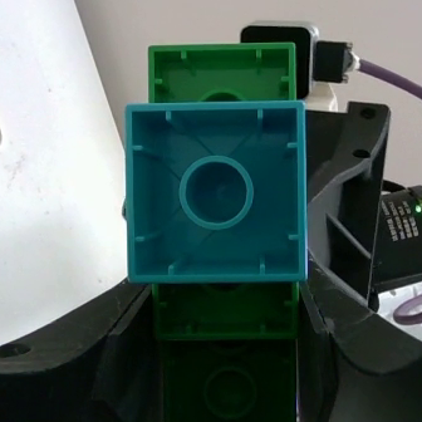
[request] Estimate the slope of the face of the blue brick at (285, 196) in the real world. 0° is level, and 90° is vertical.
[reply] 85 degrees
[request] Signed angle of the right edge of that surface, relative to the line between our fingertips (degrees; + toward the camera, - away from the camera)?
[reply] 1
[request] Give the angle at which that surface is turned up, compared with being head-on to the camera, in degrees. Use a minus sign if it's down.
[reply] -1
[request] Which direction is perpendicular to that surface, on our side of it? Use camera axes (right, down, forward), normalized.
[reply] [-0.11, 0.04, -0.99]
